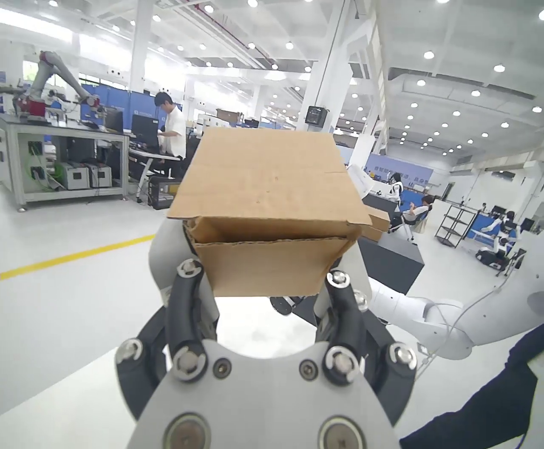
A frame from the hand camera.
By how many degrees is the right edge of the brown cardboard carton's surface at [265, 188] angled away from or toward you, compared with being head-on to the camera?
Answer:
Away from me by 4 degrees
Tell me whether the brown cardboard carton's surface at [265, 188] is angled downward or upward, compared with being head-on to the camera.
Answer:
Upward
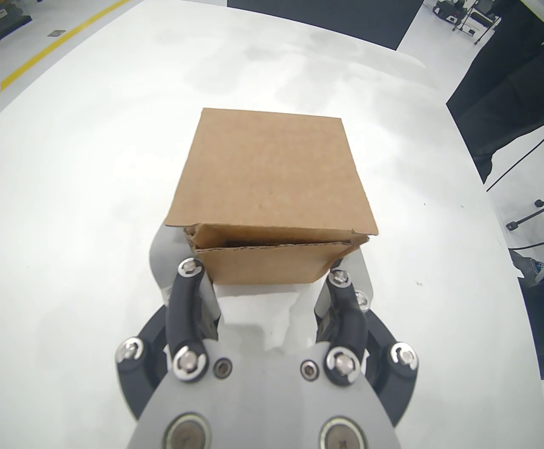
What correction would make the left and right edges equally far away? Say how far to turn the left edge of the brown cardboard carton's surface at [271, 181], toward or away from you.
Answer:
Turn it away from me by 5 degrees
